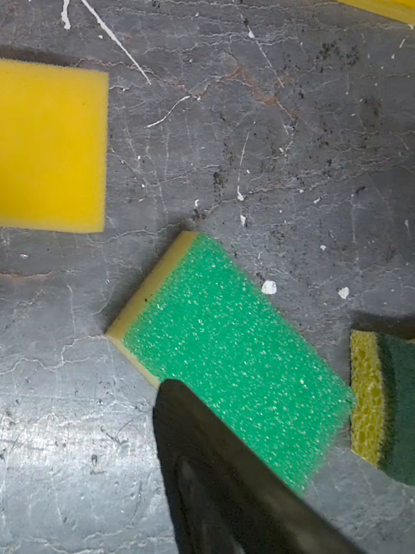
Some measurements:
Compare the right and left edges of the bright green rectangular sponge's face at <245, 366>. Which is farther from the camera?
Right.

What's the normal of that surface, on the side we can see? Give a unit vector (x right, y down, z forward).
[0.61, 0.06, -0.79]

